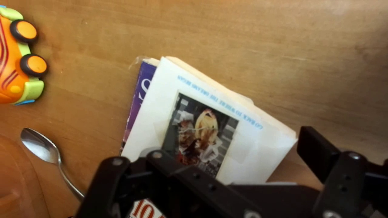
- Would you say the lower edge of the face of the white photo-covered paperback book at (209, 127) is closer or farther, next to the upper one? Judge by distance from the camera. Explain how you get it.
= Normal (right, down, forward): x=-0.39, y=0.16, z=-0.91
Result: farther
